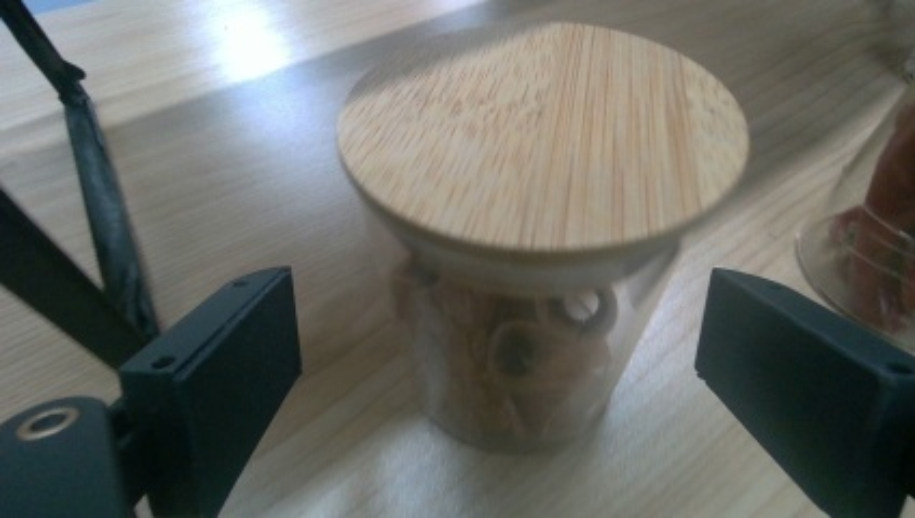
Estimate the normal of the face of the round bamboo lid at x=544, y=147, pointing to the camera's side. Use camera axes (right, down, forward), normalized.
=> x=-0.04, y=-0.65, z=-0.76
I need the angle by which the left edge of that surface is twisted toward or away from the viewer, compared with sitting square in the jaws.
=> away from the viewer by 2 degrees
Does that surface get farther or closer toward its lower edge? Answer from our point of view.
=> closer
